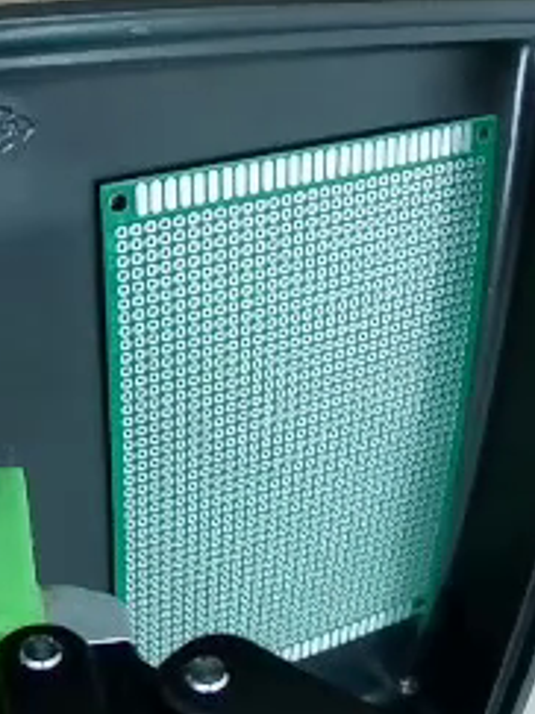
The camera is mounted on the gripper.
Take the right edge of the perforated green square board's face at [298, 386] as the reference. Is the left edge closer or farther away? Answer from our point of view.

Closer

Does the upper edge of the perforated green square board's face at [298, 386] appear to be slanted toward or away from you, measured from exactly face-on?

Toward me

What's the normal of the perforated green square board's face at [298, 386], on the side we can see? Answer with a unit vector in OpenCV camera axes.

(0.48, 0.44, -0.76)

